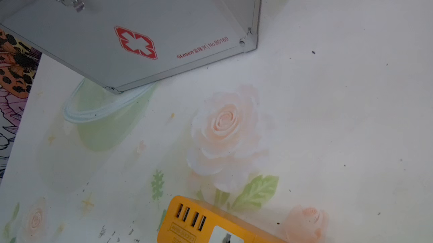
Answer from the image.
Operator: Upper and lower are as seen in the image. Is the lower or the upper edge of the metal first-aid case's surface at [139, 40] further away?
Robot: the lower edge
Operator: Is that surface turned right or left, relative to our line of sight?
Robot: left
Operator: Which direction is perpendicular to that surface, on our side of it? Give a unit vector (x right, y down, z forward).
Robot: (-0.18, 0.87, -0.46)
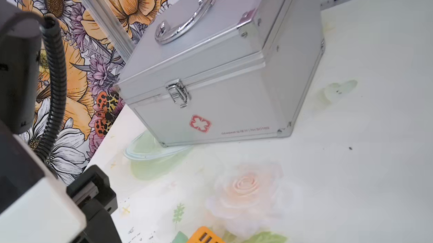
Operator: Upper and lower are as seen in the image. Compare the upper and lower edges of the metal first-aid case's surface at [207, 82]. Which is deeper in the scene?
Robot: the lower edge
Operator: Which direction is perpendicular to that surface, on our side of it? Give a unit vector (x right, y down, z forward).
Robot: (-0.34, 0.70, -0.63)
